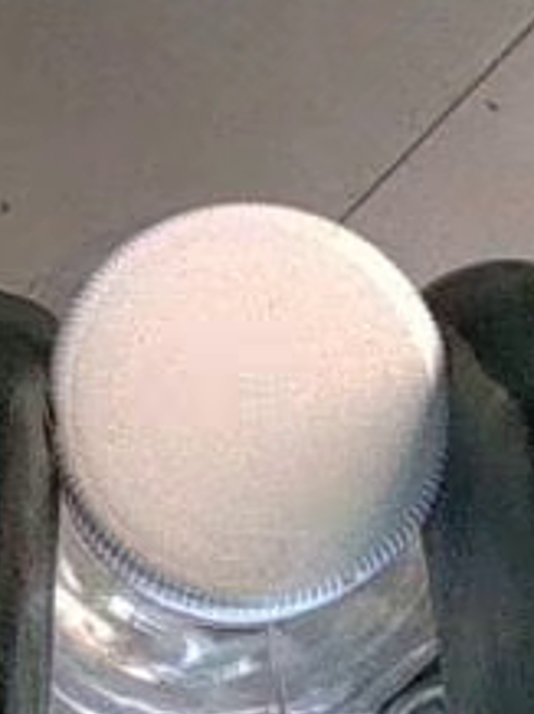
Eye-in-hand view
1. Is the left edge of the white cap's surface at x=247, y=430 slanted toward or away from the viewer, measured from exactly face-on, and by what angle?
3° away
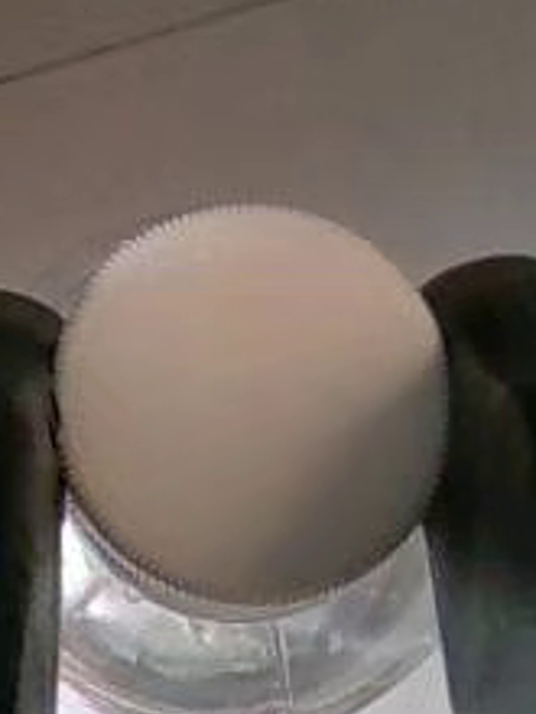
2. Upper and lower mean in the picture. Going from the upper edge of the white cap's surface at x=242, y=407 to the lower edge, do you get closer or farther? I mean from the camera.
Closer
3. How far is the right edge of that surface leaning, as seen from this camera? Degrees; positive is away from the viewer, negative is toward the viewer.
3
